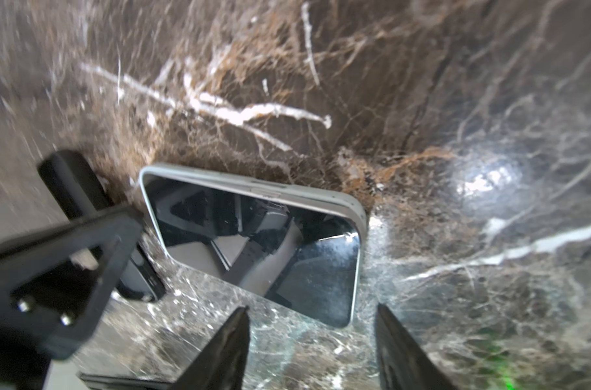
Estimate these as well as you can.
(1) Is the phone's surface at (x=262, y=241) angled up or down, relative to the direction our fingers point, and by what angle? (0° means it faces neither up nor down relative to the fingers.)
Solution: 0 degrees
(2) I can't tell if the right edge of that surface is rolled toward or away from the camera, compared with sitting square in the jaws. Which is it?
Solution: toward the camera
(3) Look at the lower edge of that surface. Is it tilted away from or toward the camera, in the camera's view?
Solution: away from the camera
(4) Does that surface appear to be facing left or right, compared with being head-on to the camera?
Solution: left
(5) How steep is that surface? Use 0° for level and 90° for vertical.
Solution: 3 degrees
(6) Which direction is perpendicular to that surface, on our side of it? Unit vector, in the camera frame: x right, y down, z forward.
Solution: (-0.39, 0.44, -0.81)
